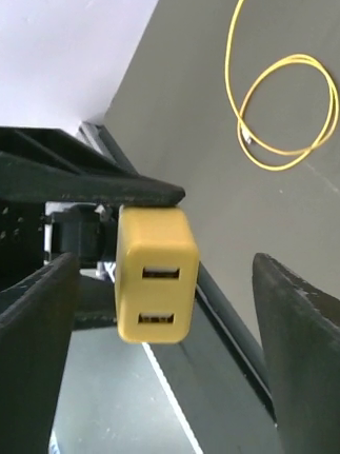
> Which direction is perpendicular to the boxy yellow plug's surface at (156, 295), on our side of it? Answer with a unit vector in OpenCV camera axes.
x=0.06, y=0.36, z=-0.93
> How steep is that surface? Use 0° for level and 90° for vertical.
58°.
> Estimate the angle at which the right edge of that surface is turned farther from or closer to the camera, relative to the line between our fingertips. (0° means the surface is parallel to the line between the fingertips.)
Farther by 4°.
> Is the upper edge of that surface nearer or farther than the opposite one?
Nearer.
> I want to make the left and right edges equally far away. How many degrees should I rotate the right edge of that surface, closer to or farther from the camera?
Turn it closer to the camera by 2°.
